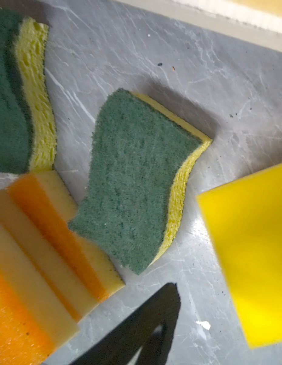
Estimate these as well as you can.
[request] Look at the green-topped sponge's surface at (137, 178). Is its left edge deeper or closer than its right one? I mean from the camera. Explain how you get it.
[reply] Normal (right, down, forward): x=-0.68, y=0.15, z=-0.72
Result: deeper
